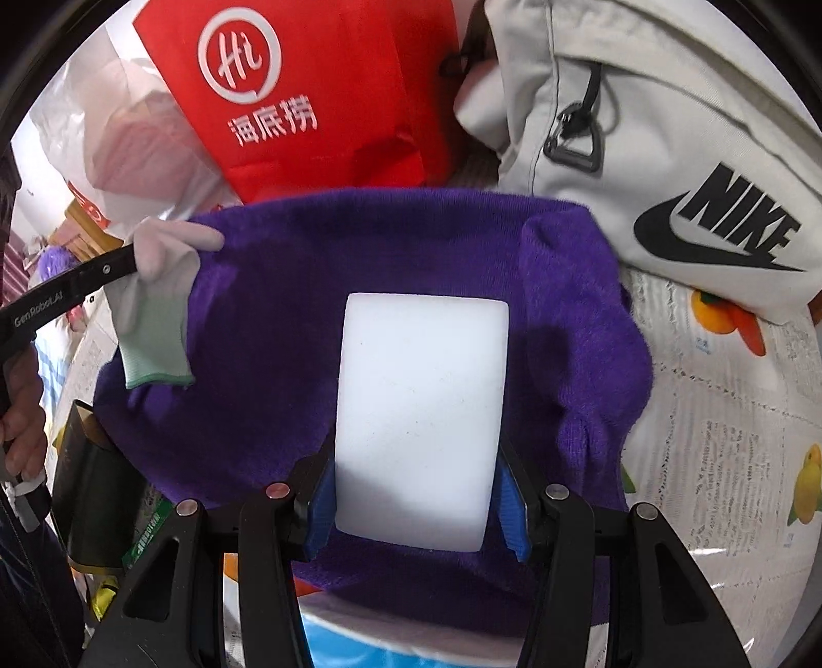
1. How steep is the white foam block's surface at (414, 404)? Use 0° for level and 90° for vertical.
18 deg.
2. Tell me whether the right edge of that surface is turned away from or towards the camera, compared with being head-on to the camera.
Towards the camera.
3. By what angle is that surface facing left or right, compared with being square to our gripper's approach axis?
Left by 10 deg.
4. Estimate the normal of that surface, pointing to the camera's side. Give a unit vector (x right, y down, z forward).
x=-0.17, y=-0.19, z=-0.97
